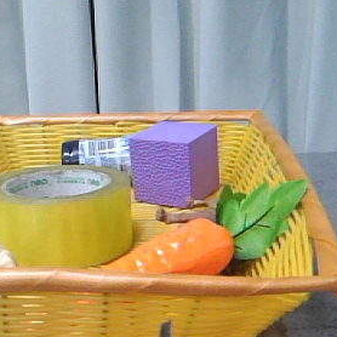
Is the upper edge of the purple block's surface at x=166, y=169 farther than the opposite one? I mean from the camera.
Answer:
No
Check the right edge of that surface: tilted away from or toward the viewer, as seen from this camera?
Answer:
Toward the viewer
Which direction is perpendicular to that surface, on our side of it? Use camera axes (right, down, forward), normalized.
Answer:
x=-0.49, y=0.33, z=-0.81
